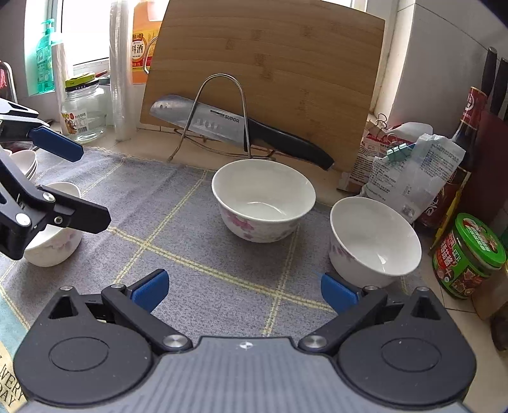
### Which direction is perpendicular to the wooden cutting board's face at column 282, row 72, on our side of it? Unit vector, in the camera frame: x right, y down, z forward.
(-0.22, 0.30, -0.93)

